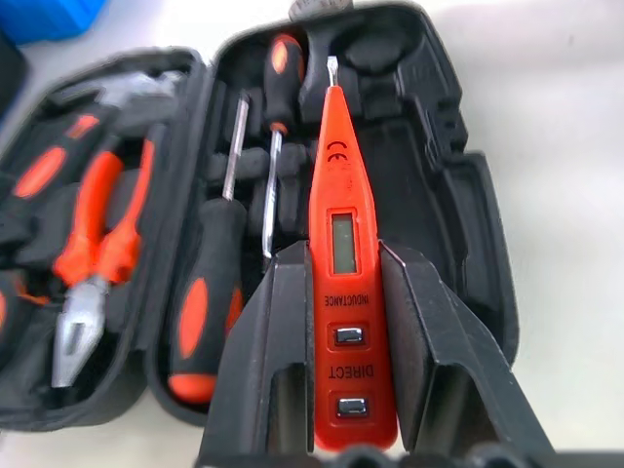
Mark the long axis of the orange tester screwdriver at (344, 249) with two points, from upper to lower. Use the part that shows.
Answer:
(331, 56) and (357, 449)
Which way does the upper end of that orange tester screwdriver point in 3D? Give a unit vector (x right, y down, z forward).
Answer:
[-0.02, -0.89, 0.46]
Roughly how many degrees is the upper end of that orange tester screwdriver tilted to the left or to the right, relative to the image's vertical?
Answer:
4 degrees left
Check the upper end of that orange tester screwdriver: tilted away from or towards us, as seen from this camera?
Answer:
away
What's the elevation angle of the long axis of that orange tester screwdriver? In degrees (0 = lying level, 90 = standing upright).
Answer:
5 degrees
